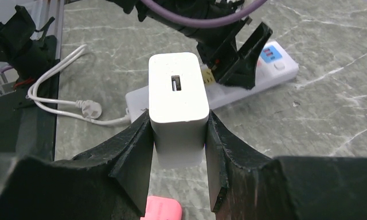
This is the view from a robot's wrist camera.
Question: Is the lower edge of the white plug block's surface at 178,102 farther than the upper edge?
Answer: No

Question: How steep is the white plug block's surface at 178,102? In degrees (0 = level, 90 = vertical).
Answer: 10 degrees

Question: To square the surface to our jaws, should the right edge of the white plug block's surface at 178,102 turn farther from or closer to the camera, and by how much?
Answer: Turn it 1 degree closer to the camera

